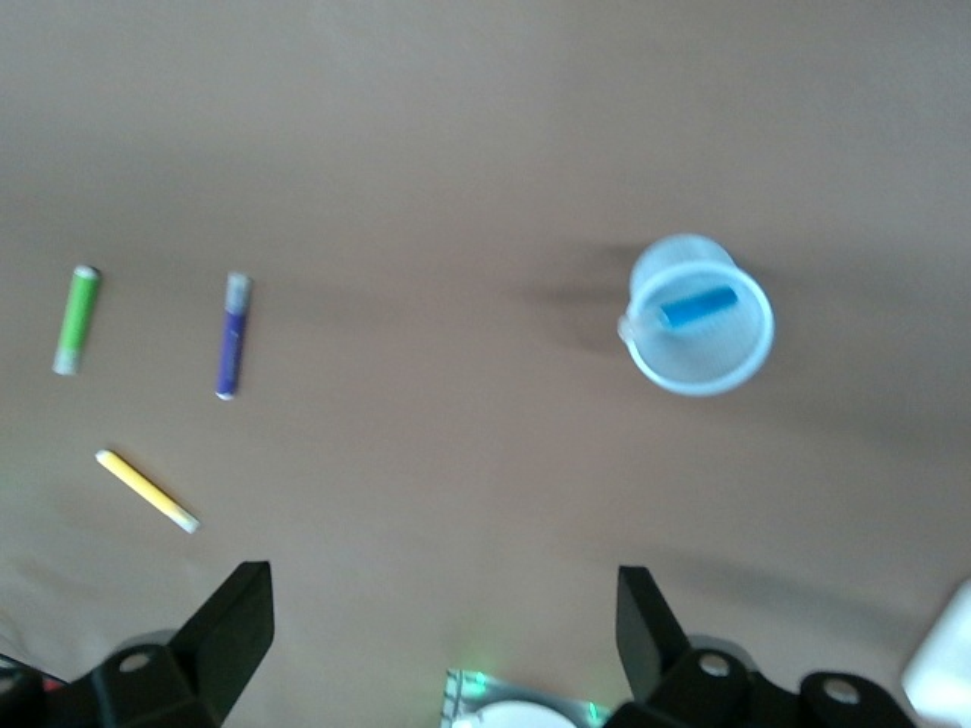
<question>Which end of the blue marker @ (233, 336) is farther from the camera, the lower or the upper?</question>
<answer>the lower end</answer>
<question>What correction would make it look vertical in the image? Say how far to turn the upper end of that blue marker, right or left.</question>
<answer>turn it 8 degrees left</answer>
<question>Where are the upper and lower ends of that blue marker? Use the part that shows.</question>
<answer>(241, 273) and (224, 399)</answer>
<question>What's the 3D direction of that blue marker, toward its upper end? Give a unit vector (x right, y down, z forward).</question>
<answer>[0.30, -0.86, -0.42]</answer>
